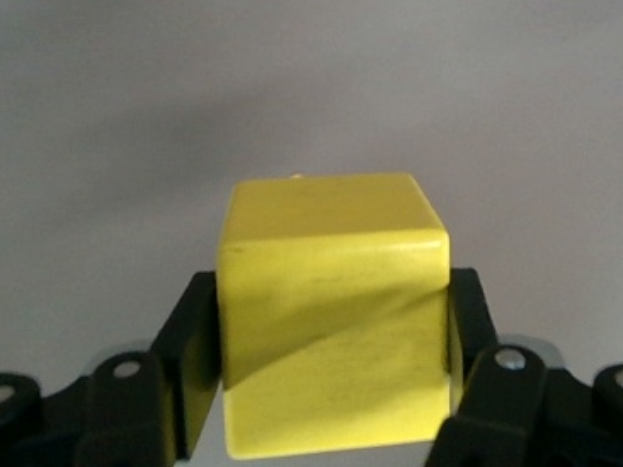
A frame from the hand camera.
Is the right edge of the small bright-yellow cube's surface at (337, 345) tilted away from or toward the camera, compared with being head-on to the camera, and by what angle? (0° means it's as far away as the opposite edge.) Away by 5 degrees
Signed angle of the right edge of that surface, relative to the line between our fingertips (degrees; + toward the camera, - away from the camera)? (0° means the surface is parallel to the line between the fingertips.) -7
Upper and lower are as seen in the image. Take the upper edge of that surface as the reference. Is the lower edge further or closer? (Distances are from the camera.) Further
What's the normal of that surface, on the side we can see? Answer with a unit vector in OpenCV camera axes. (0.03, 0.31, -0.95)
